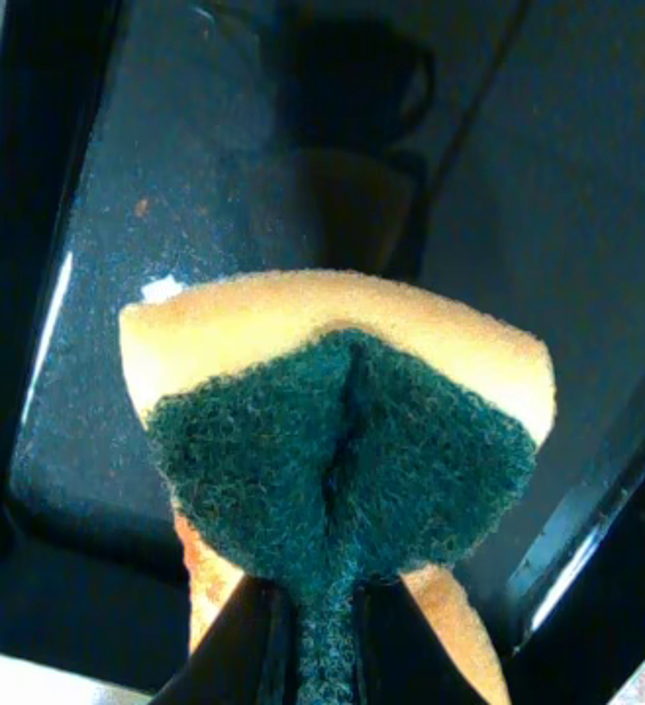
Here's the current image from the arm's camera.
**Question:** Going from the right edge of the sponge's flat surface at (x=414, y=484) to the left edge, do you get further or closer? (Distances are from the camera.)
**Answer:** Closer.

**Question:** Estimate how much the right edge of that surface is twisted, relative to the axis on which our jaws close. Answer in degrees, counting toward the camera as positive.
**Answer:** -4

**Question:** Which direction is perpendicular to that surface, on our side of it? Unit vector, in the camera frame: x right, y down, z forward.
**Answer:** [0.08, 0.06, -1.00]

